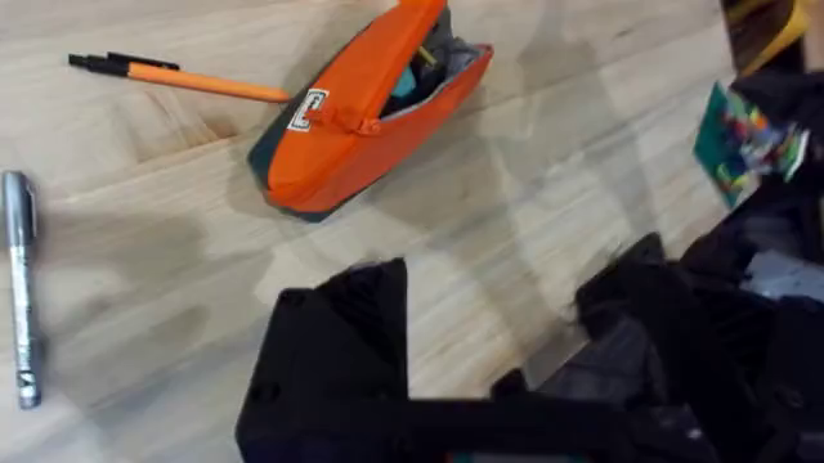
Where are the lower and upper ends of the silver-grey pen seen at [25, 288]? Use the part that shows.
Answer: [27, 408] and [22, 172]
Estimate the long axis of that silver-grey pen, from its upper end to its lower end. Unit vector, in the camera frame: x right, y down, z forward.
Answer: [0.04, 1.00, -0.03]
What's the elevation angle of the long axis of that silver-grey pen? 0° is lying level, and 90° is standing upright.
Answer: 0 deg
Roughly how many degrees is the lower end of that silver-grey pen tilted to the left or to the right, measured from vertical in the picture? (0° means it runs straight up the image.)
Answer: right by 1 deg
